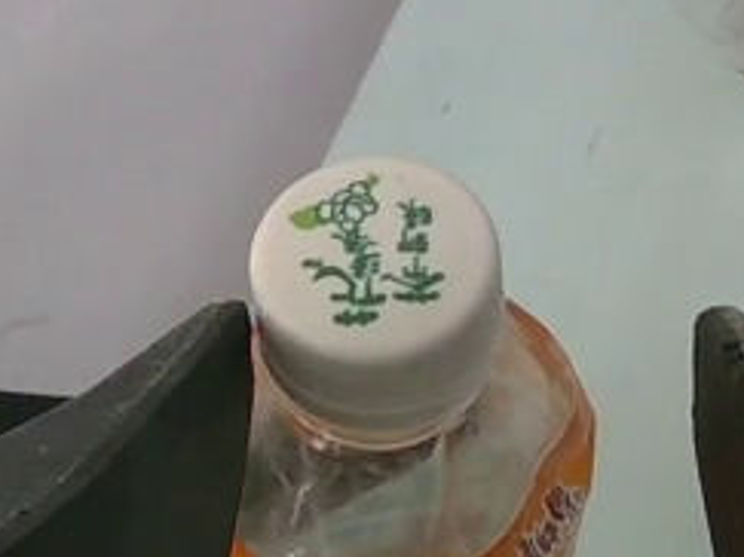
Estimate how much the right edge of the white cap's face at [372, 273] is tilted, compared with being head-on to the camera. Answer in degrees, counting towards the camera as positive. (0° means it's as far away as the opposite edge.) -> 7
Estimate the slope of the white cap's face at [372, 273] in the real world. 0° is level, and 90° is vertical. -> 40 degrees
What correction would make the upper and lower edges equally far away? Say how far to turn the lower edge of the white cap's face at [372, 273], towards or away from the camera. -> turn it away from the camera by 29 degrees
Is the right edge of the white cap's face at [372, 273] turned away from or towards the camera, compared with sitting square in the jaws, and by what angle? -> towards the camera by 1 degree
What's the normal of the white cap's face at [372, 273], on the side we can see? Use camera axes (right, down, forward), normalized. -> x=-0.10, y=-0.48, z=-0.87
